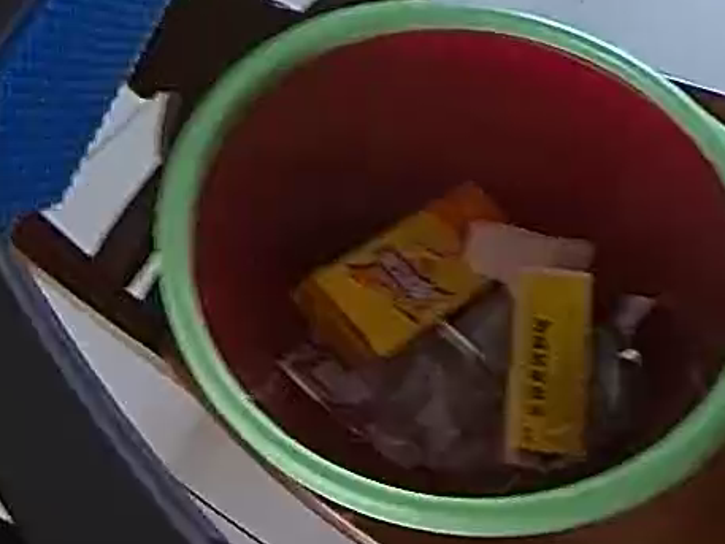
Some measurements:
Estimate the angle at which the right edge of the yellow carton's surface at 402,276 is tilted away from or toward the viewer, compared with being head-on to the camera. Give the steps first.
Normal (right, down, forward): [0.36, -0.37, -0.86]
Result: 24° away

